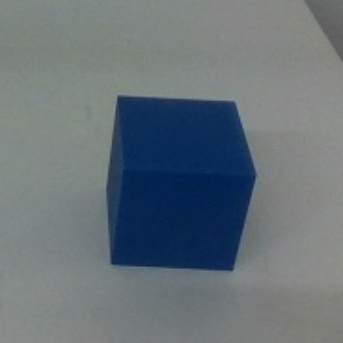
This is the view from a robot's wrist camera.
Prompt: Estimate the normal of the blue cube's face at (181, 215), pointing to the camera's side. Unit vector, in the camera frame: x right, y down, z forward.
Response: (0.09, 0.64, -0.76)

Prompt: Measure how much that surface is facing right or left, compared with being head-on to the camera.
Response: Right by 8 degrees.

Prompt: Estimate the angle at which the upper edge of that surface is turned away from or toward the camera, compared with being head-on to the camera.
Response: Toward the camera by 43 degrees.

